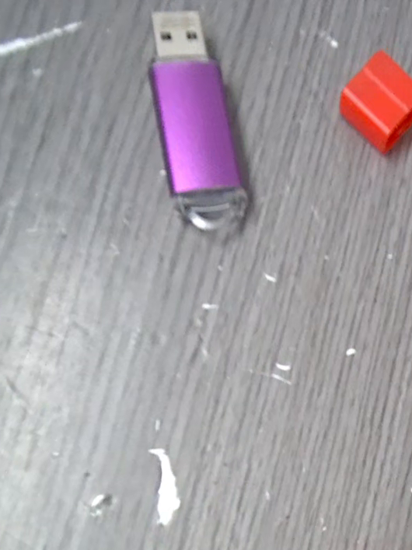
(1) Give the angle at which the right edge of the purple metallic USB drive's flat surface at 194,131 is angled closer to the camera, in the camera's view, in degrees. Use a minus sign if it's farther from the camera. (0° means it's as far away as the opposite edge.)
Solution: 6
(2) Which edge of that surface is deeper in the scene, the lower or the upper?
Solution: Upper.
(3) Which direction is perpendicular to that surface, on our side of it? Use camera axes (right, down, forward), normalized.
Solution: (-0.10, -0.44, -0.89)
